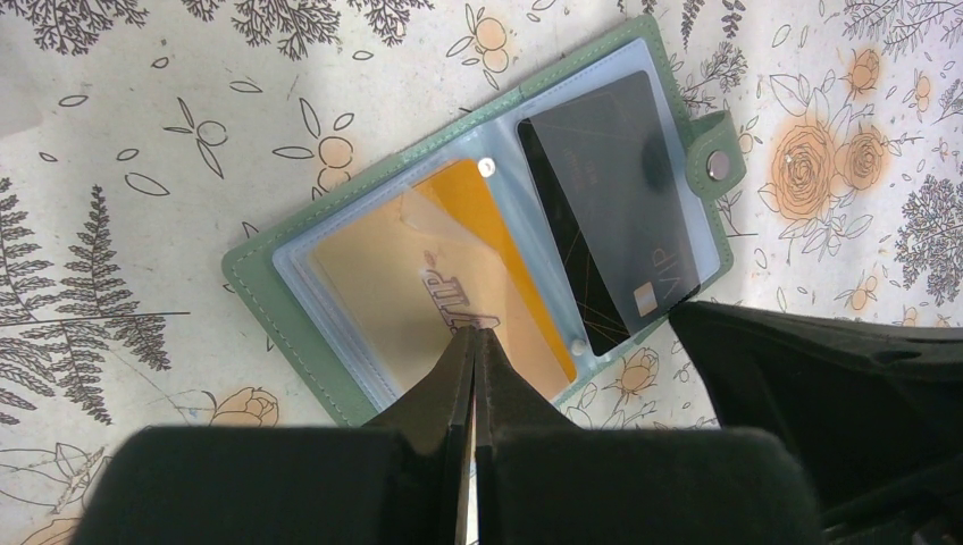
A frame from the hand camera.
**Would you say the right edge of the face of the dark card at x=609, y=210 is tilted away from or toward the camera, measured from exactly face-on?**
away

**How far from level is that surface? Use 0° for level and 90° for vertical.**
3°

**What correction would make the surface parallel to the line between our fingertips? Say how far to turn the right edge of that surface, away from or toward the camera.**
turn it 24° toward the camera

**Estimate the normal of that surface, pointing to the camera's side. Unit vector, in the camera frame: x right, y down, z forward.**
[0.40, 0.09, -0.91]

